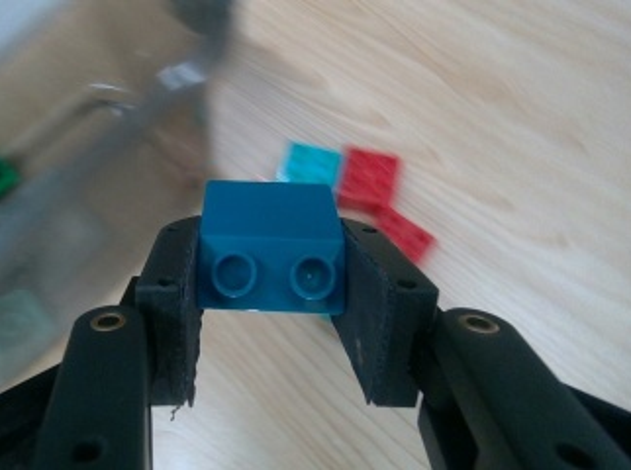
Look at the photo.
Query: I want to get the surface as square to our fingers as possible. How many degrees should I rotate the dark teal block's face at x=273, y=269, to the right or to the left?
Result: Turn it 3° to the right.
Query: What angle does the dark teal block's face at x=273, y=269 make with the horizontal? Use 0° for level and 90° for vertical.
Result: 31°.
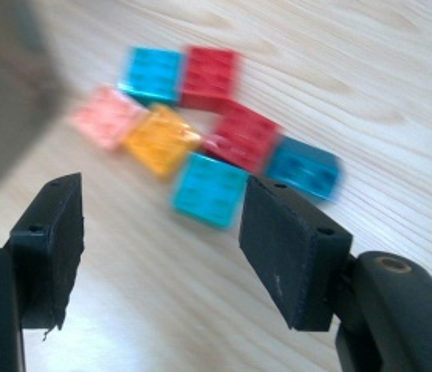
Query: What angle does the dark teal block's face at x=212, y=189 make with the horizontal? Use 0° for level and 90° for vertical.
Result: 1°.
